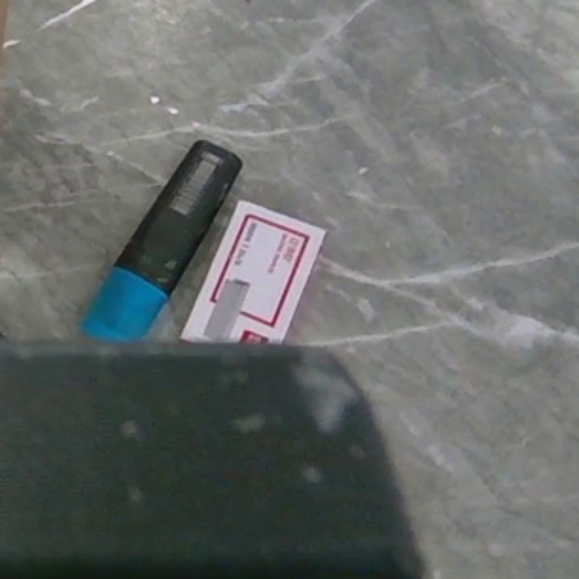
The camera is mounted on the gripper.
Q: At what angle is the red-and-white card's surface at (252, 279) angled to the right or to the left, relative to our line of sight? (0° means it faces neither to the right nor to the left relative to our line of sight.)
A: 5 deg right
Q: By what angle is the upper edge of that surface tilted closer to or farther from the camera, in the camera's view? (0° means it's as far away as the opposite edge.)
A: 15 deg farther
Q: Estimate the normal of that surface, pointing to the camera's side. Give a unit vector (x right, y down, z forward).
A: [0.12, -0.25, -0.96]
